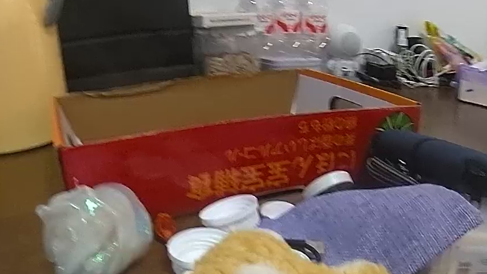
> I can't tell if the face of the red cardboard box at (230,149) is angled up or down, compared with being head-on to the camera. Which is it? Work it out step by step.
Normal (right, down, forward): [0.42, 0.30, -0.86]
Result: down
